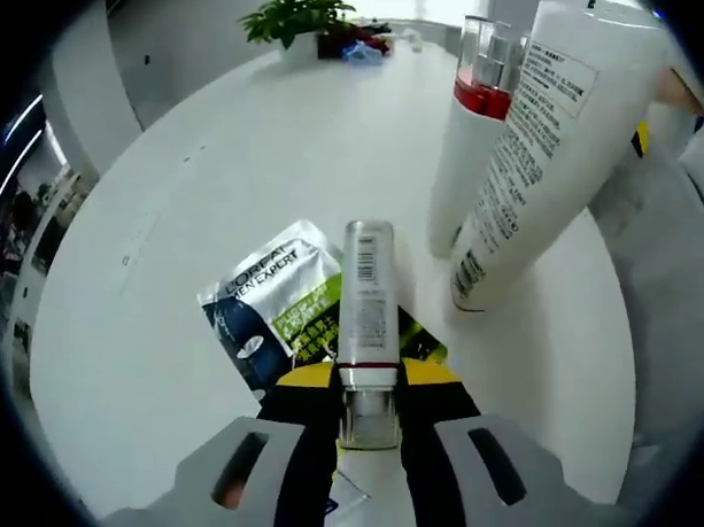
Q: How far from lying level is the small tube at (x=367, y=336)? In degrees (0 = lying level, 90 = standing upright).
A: 4 degrees
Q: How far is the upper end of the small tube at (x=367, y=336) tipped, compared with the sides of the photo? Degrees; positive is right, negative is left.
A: 0
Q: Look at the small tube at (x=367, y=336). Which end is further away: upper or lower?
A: The upper end
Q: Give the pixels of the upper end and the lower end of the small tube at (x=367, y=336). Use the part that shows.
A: (x=367, y=220) and (x=366, y=449)
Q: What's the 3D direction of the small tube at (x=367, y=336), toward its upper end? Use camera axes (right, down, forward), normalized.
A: (0.03, -0.89, 0.46)
